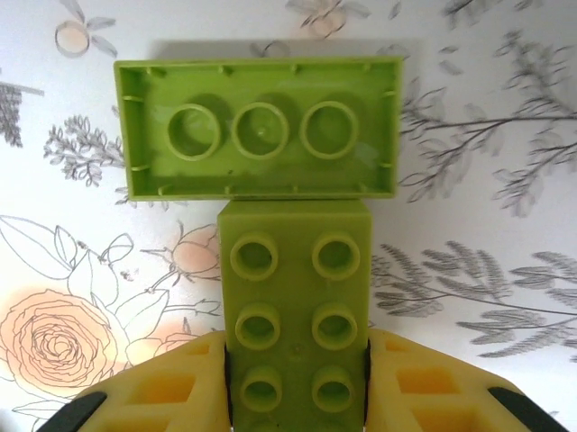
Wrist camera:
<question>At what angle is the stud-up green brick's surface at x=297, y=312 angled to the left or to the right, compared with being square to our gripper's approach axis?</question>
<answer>3° left</answer>
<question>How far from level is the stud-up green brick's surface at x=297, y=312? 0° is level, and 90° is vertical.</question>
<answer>2°</answer>
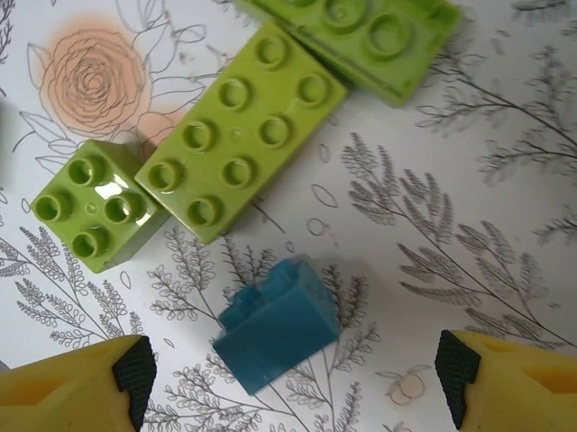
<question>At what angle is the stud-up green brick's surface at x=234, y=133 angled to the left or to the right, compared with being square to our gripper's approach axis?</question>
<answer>4° left</answer>
